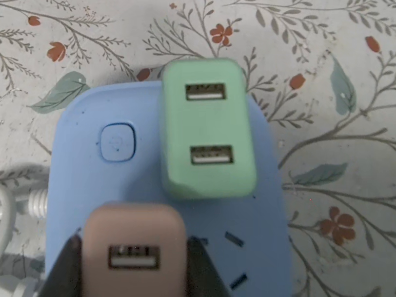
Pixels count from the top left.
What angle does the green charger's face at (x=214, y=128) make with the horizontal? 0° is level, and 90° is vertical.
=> 2°
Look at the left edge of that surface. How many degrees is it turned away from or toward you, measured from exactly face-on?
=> 10° toward
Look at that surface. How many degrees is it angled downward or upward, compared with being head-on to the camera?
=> 9° up
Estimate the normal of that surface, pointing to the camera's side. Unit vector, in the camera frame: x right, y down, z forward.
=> [0.12, -0.11, -0.99]
